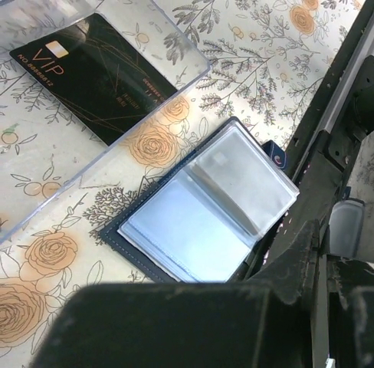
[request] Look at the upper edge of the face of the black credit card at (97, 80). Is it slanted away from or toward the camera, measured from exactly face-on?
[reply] Away from the camera.
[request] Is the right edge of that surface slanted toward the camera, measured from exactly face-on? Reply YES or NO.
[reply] NO
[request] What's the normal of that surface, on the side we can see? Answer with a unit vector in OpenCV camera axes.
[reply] x=0.33, y=-0.22, z=-0.92
